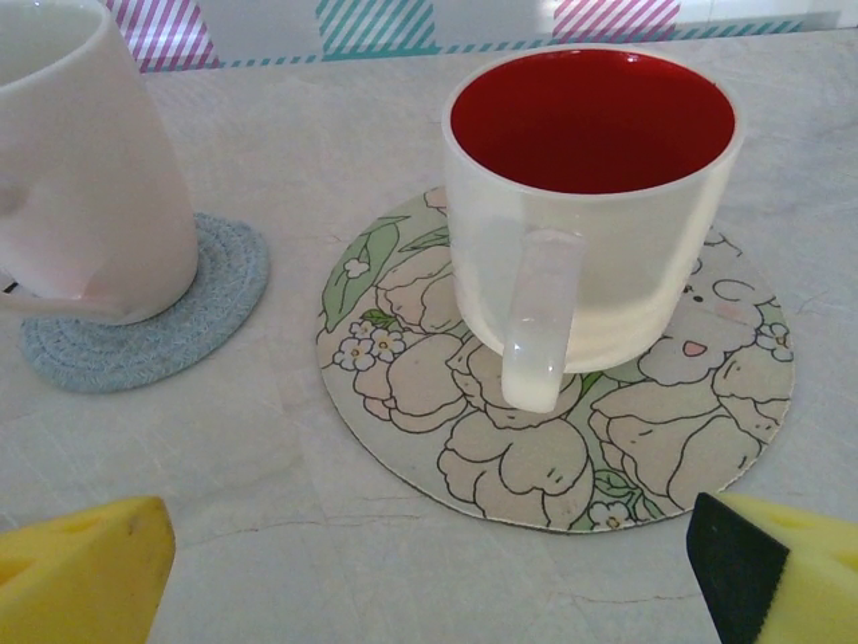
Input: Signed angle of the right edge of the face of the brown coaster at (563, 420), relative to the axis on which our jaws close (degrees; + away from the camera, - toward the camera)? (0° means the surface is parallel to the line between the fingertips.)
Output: -4
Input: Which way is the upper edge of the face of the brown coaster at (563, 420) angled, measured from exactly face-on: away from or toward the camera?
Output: away from the camera
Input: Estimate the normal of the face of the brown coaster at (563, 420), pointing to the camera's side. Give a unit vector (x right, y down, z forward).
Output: (-0.08, -0.64, -0.77)
